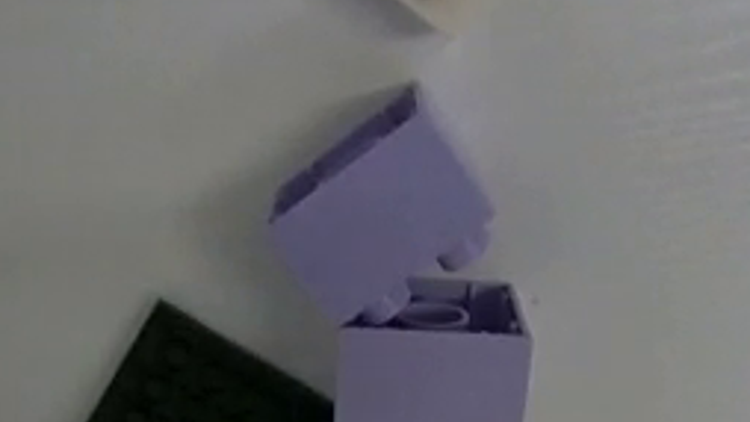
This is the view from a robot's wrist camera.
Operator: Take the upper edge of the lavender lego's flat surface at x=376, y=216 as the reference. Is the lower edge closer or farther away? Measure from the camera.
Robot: Farther away
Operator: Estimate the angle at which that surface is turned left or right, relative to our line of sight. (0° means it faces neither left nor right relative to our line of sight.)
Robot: Left by 2 degrees
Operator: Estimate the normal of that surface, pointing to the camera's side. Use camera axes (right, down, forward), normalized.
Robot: [-0.04, 0.19, -0.98]
